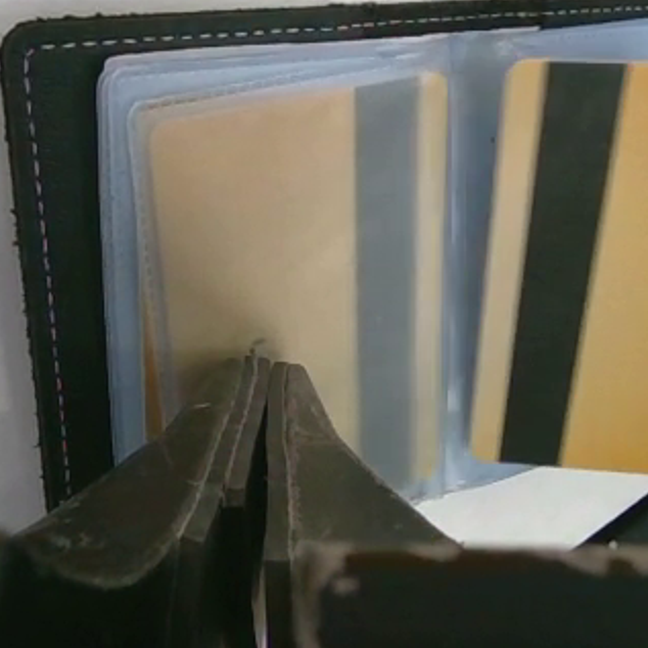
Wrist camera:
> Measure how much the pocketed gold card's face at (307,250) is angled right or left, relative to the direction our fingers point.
right by 34°
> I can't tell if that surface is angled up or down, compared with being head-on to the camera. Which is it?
down
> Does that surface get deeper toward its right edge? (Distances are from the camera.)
yep
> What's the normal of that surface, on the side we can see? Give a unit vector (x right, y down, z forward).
(0.51, 0.35, -0.78)
